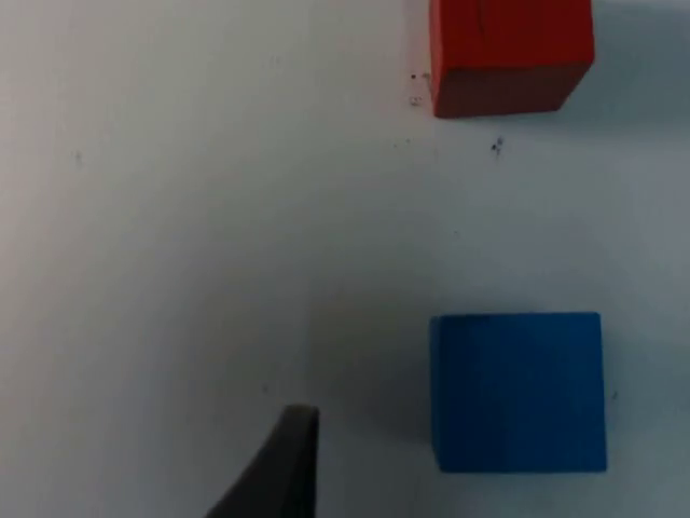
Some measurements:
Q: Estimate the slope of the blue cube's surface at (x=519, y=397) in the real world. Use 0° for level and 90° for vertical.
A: 0 degrees
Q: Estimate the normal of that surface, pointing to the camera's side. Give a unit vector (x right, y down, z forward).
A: x=-0.08, y=-0.15, z=-0.99
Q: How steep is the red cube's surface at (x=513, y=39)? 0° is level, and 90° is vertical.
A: 2 degrees
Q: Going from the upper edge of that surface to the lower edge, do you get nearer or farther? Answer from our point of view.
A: Nearer
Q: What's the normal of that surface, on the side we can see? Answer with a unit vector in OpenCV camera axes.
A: x=-0.09, y=-0.13, z=-0.99
